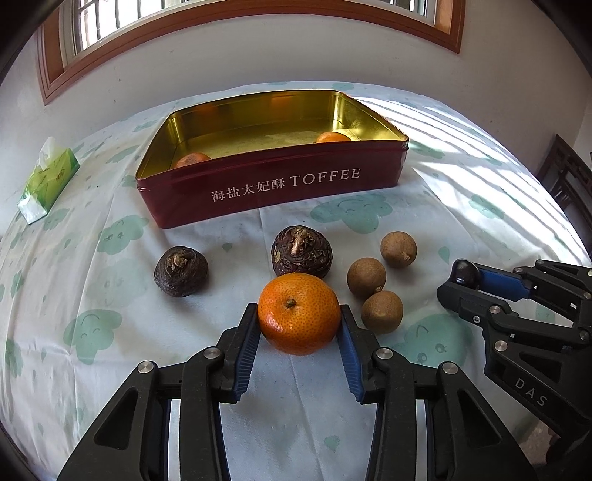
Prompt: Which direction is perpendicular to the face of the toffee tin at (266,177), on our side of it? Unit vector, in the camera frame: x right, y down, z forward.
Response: x=0.26, y=0.73, z=-0.63

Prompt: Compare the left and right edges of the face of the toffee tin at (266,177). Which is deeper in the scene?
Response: The right edge

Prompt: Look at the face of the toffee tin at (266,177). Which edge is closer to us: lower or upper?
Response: The upper edge

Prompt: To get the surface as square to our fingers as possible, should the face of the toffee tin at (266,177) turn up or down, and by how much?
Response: Turn it up by 36°

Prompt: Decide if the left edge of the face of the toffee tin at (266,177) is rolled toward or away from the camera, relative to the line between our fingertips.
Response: Toward the camera

